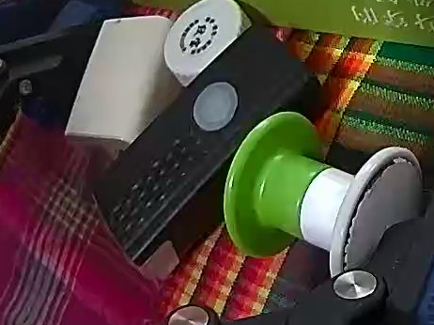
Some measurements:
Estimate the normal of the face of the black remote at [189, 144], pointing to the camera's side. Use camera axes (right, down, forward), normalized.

x=-0.50, y=-0.41, z=-0.76

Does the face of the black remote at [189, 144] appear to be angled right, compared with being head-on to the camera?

nope

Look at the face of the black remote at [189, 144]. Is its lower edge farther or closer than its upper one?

closer

